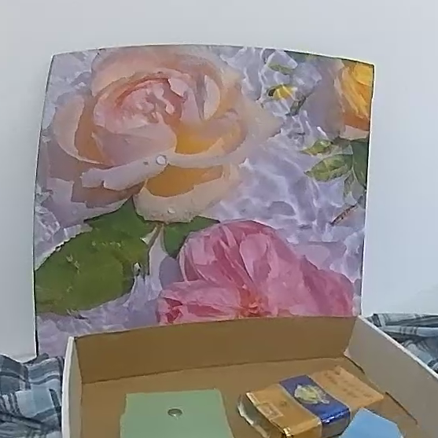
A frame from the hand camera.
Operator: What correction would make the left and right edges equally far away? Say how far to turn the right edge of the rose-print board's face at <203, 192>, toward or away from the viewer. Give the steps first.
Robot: Normal (right, down, forward): (0.14, -0.12, -0.98)
Result: turn it toward the viewer by 6°
